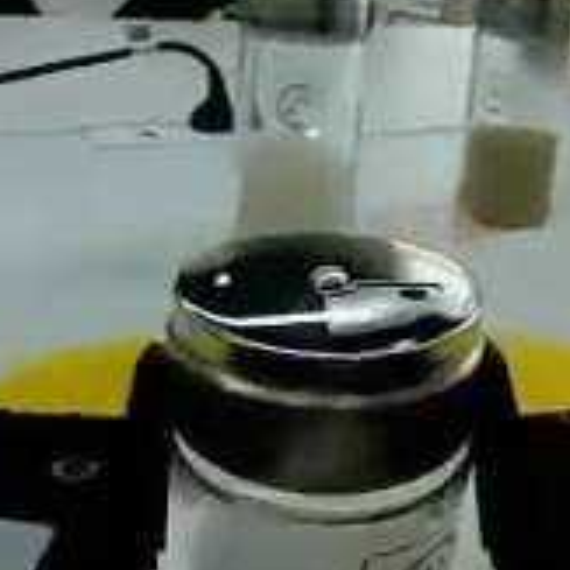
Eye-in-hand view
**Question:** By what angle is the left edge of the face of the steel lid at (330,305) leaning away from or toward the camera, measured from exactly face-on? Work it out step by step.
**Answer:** Normal (right, down, forward): x=0.01, y=-0.87, z=-0.49
Result: toward the camera by 3 deg

